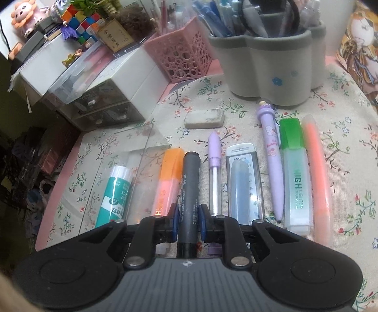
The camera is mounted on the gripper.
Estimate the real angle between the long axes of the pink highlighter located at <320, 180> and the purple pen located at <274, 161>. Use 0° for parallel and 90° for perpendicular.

7 degrees.

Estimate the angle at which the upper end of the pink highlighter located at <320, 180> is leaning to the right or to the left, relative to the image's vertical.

Left by 7 degrees.

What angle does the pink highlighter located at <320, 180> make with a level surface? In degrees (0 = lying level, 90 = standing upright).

1 degree.

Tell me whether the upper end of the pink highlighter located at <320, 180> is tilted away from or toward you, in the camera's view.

Away.

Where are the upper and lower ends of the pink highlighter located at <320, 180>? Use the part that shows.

<306, 115> and <322, 247>

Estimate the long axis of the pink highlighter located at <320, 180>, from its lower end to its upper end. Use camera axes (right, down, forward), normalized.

(0.18, -0.85, 0.49)

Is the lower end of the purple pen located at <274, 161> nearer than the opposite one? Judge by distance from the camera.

Yep.

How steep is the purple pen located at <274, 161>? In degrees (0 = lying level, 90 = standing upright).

4 degrees.

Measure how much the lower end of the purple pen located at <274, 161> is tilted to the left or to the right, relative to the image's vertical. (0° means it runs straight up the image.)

Right by 7 degrees.

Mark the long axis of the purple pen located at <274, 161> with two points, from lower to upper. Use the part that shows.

<278, 221> and <262, 101>

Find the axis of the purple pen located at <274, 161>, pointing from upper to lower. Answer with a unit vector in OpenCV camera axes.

(-0.08, 0.89, -0.45)

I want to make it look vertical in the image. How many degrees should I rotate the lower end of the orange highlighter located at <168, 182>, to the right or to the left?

Turn it right by 12 degrees.

